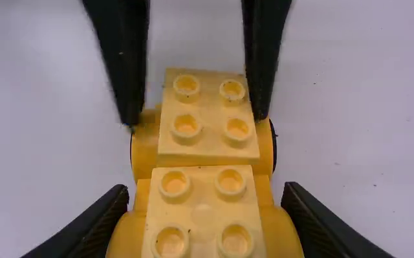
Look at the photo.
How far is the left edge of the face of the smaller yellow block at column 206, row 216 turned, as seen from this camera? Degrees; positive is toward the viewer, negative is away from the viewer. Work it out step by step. Normal (right, down, forward): [0.00, -0.64, -0.77]
Result: 0
